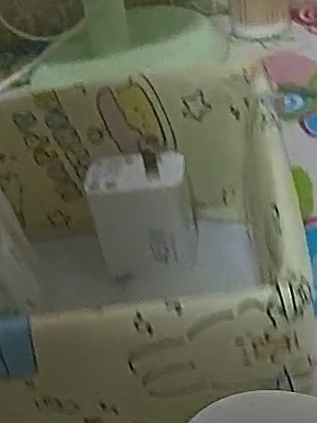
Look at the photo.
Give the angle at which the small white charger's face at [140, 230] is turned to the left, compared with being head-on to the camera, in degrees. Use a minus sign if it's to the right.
8
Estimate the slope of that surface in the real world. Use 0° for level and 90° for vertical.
90°.
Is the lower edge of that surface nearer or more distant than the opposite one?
More distant.
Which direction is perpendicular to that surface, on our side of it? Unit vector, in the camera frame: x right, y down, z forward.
x=-0.08, y=0.65, z=-0.75
